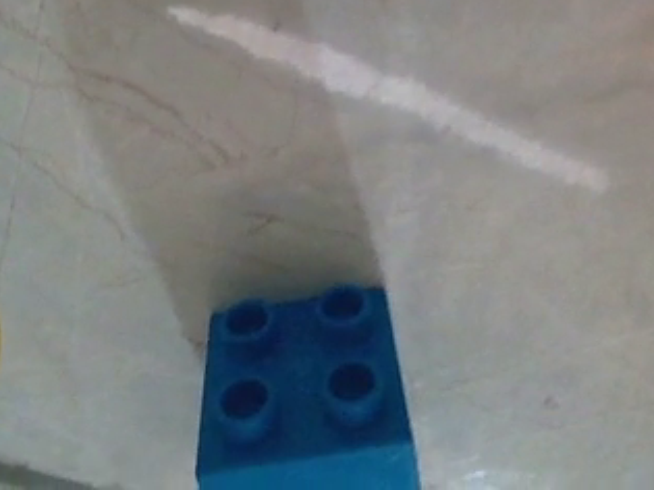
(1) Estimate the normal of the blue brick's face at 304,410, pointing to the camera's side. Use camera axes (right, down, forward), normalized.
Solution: (-0.10, -0.71, -0.69)
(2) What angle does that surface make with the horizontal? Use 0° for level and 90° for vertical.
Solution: 85 degrees.
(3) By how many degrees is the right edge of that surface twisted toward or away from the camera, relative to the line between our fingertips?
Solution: Toward the camera by 4 degrees.
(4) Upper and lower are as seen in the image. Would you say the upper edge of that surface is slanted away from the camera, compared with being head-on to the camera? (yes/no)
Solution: Yes.
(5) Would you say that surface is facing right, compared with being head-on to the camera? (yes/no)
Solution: No.
